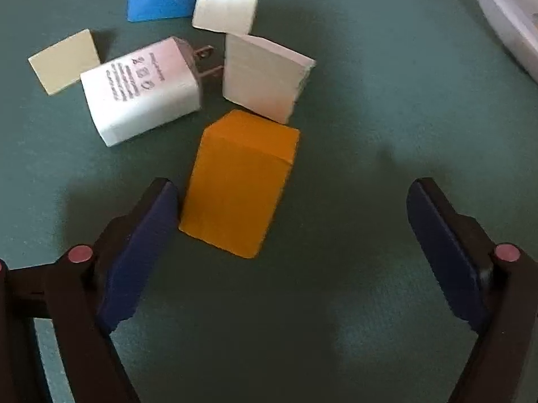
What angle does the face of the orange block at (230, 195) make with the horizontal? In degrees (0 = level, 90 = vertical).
44°.
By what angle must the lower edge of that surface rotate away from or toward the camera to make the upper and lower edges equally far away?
Turn it 23° toward the camera.
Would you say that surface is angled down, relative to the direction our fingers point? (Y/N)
N
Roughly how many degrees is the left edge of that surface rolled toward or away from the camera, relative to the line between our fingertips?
5° away.
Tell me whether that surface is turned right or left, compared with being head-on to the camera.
Left.
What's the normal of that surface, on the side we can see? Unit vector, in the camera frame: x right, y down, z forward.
x=-0.16, y=0.39, z=-0.91
